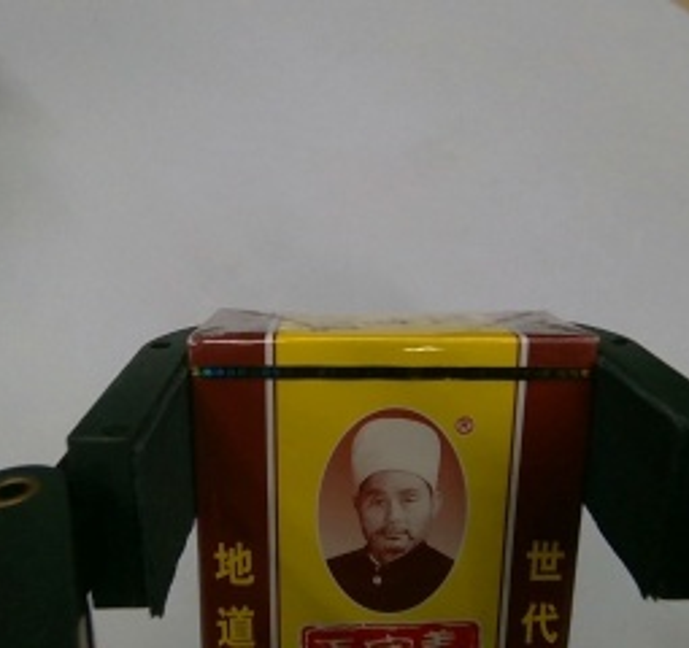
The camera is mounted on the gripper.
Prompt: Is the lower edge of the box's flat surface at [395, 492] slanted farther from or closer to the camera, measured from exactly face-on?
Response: Farther.

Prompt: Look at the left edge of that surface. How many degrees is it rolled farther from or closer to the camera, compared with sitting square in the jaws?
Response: Closer by 1°.

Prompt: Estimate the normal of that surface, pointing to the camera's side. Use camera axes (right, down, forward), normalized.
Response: [0.04, 0.21, -0.98]

